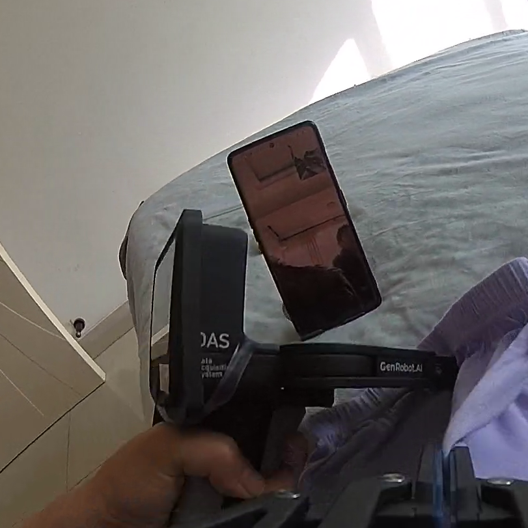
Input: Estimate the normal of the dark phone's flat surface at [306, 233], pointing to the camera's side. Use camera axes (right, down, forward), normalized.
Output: x=-0.11, y=0.13, z=-0.98
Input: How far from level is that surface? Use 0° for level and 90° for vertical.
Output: 67 degrees.
